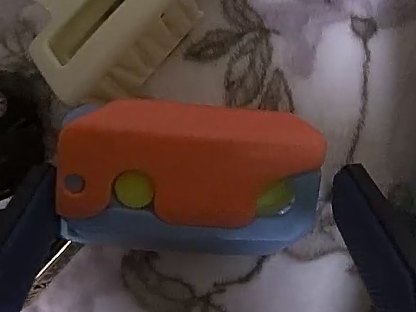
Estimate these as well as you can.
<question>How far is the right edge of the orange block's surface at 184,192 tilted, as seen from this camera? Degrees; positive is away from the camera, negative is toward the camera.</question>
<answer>4</answer>
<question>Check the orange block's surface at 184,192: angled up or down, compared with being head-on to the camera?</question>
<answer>down</answer>
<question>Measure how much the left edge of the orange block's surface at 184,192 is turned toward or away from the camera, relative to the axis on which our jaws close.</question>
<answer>6 degrees toward the camera</answer>
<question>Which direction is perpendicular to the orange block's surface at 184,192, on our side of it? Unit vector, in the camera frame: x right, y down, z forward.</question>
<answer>x=0.13, y=0.21, z=-0.97</answer>
